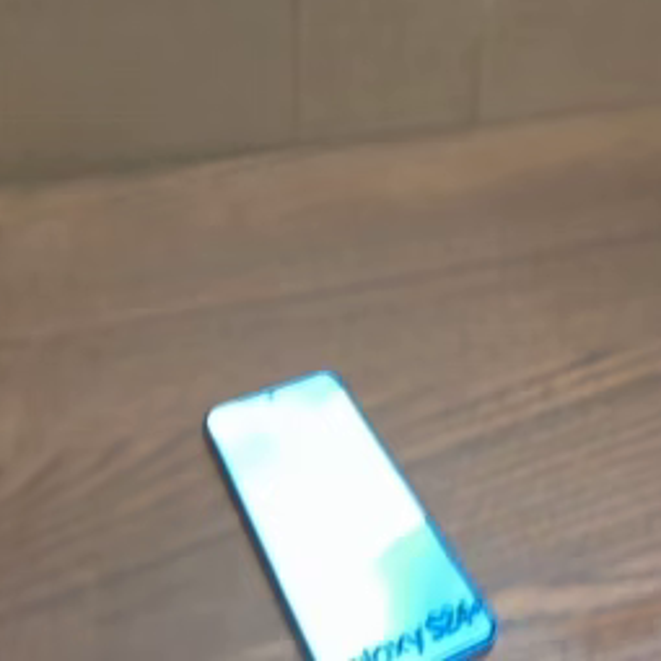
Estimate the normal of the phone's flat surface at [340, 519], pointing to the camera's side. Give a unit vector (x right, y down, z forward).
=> [0.00, -0.71, -0.70]
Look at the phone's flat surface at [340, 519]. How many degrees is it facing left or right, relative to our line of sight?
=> 1 degree right
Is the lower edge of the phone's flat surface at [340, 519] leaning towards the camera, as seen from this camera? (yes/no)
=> yes
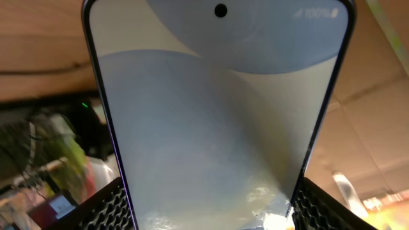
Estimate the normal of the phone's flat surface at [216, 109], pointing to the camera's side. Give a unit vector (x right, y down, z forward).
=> [-0.01, 0.48, -0.88]
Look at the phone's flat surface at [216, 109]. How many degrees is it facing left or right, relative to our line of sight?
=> 3 degrees right
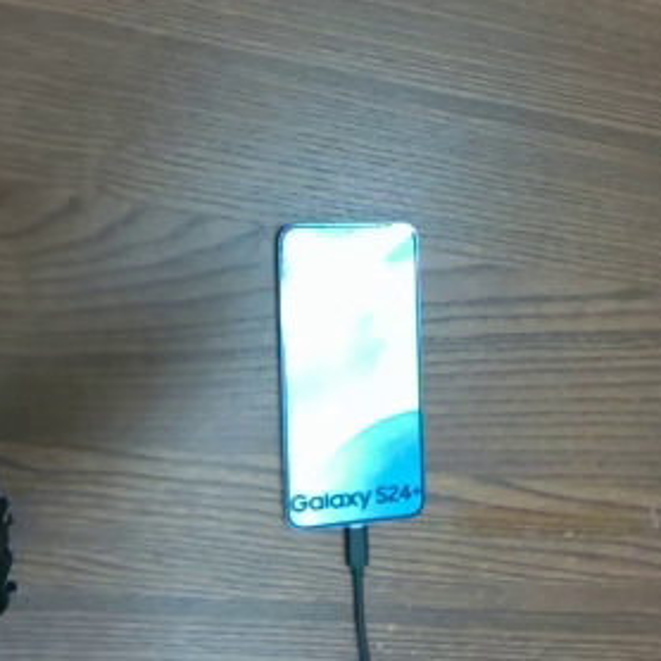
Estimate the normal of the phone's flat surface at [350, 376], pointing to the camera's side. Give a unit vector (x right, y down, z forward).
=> [0.19, 0.08, -0.98]
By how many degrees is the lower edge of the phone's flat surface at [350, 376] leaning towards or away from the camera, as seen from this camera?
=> 8 degrees away
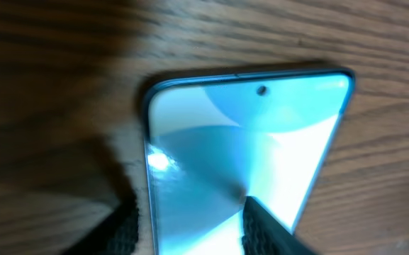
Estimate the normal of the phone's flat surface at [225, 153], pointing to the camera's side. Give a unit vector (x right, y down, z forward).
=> [0.32, 0.52, -0.79]
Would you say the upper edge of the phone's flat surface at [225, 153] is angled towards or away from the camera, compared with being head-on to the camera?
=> towards
